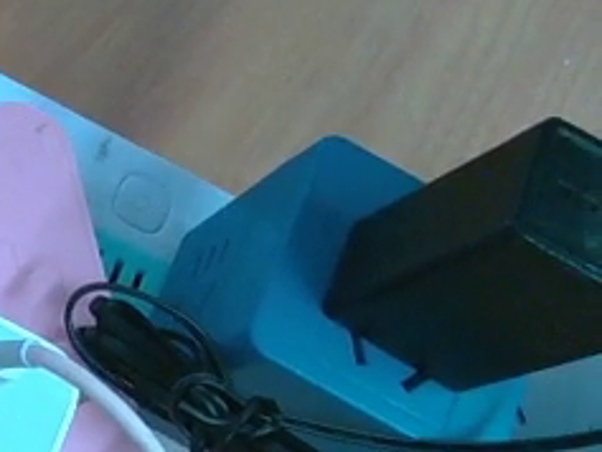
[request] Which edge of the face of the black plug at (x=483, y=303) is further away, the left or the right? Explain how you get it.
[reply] Normal (right, down, forward): [-0.26, 0.77, -0.58]
Result: The left edge.
